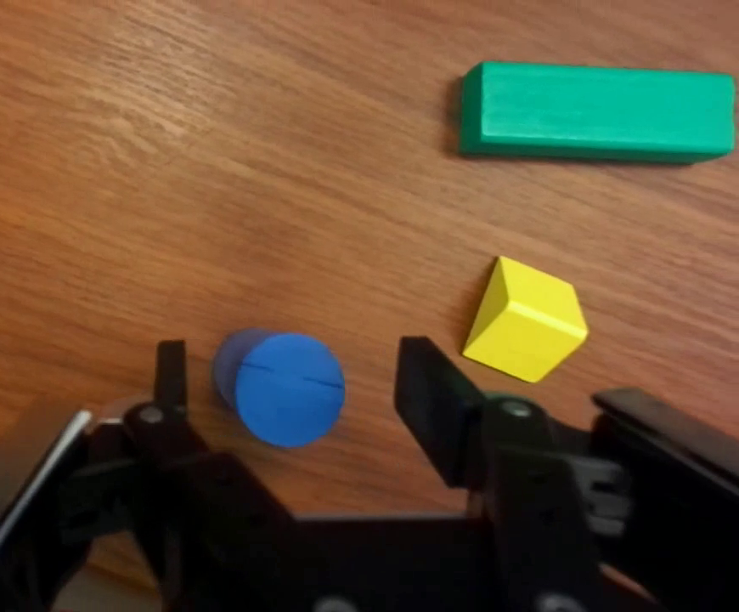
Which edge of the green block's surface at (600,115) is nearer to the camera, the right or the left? Left.
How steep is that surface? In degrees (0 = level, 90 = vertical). 2 degrees.
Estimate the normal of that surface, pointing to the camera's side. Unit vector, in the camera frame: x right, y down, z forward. [0.30, -0.06, -0.95]
